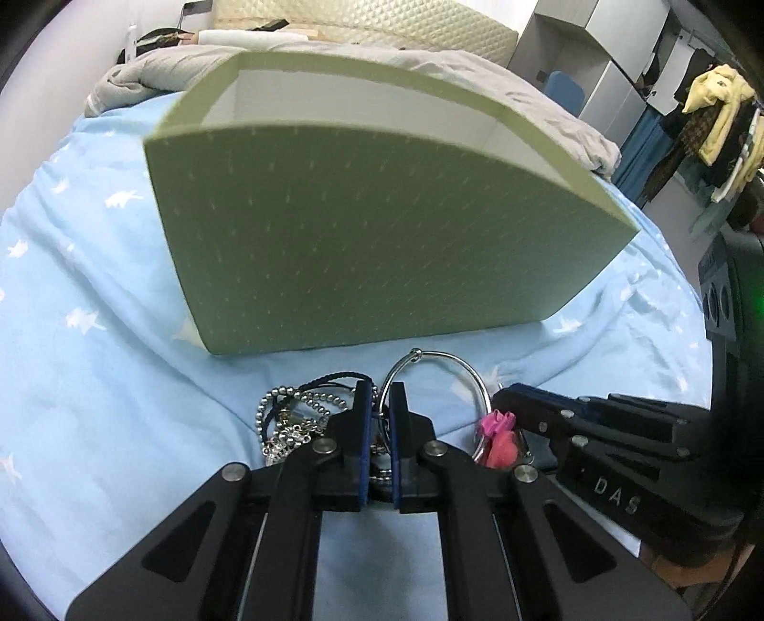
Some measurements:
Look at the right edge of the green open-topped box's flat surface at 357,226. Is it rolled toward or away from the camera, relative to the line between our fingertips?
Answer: away
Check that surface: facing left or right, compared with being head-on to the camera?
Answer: right
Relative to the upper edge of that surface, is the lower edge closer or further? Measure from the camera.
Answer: further
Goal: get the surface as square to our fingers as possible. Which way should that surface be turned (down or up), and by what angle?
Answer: turn it up by 41 degrees
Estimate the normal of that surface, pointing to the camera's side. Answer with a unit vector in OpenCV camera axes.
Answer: x=0.29, y=0.80, z=-0.53
